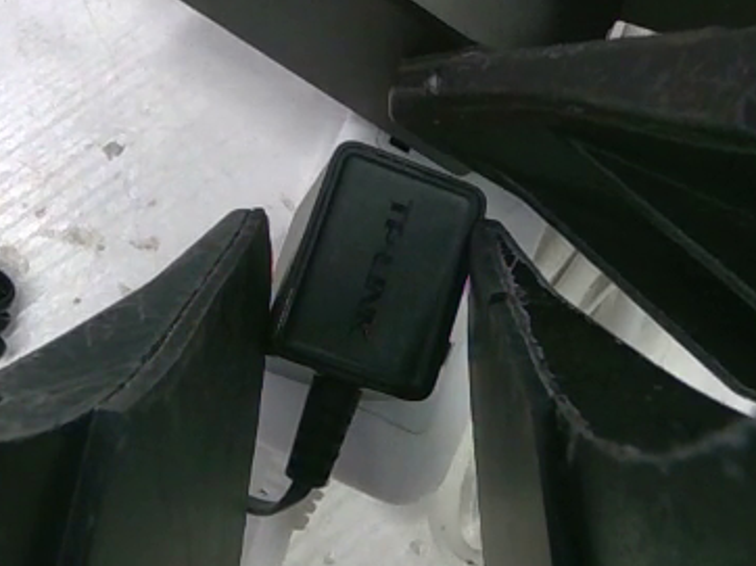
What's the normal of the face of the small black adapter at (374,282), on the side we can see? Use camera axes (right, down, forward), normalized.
x=0.18, y=-0.12, z=-0.98
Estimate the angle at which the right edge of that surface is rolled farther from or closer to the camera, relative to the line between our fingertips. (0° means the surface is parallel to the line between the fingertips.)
12 degrees farther.
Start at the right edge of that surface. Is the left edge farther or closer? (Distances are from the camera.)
Closer.
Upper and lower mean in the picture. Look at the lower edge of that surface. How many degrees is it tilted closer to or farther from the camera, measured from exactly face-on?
7 degrees closer.
